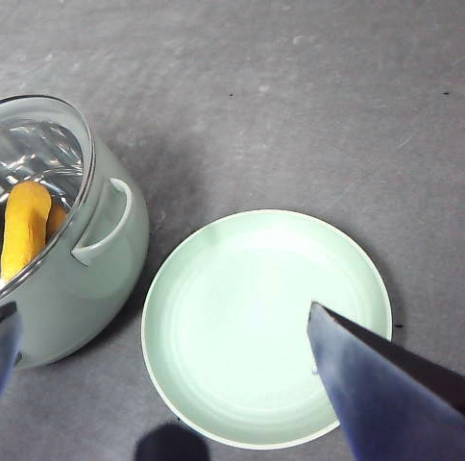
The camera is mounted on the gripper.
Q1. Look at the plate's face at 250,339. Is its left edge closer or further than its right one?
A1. Further.

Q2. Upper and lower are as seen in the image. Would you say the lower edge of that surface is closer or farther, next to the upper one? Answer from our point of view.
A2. Closer.

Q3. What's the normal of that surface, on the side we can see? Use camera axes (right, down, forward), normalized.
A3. [-0.24, -0.49, -0.84]

